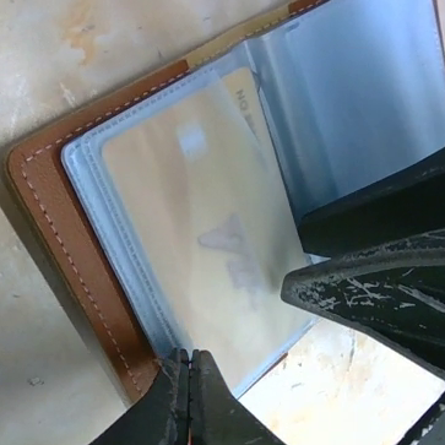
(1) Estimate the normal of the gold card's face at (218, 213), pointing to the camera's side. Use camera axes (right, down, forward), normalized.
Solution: [0.63, 0.05, -0.78]
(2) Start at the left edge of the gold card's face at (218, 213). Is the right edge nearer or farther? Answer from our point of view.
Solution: Farther.
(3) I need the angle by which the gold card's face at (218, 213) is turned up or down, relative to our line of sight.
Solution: 3 degrees down.
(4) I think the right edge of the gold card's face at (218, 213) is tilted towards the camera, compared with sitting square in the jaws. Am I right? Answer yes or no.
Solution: No.
